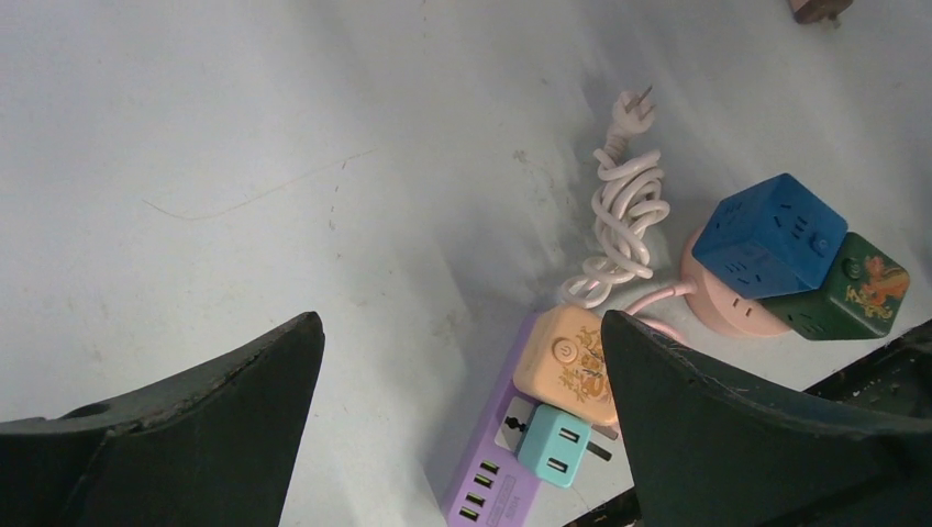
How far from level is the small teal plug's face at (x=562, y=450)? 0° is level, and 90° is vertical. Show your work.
Normal (right, down, forward): x=0.16, y=-0.13, z=-0.98
Up: x=0.16, y=-0.16, z=-0.97
Result: 2°.
